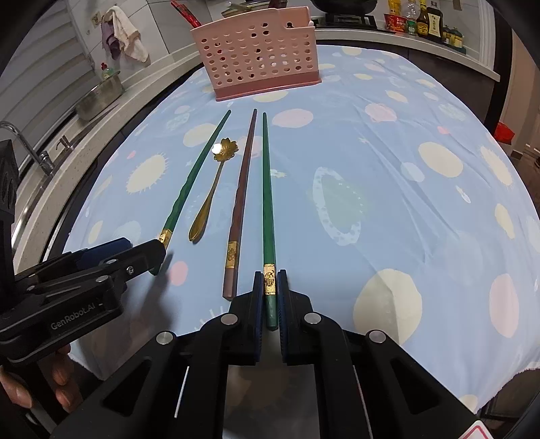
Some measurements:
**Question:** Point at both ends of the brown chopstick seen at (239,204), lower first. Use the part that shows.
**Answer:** (228,300) and (255,109)

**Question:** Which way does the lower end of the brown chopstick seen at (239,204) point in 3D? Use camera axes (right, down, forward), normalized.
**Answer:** [-0.02, 0.82, -0.57]

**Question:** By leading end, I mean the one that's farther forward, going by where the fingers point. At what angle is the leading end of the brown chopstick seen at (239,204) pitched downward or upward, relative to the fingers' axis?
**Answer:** 42° up.

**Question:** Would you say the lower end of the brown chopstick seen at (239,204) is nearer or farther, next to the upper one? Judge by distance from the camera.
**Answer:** Nearer.

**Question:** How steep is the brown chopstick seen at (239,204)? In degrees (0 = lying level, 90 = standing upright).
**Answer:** 1°.

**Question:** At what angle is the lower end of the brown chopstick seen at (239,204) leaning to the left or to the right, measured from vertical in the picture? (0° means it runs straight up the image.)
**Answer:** 8° left.

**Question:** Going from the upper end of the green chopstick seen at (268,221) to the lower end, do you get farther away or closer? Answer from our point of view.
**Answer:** Closer.

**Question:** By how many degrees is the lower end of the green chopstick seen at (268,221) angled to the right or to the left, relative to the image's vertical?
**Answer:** 2° right.

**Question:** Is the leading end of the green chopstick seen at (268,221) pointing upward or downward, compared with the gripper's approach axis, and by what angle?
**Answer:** 41° up.

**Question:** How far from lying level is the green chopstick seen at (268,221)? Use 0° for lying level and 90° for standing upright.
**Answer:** 1°.

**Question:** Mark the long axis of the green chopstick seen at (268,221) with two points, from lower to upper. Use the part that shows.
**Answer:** (272,330) and (264,112)

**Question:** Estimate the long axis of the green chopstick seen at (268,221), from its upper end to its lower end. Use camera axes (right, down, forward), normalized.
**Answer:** [0.03, 0.81, -0.58]

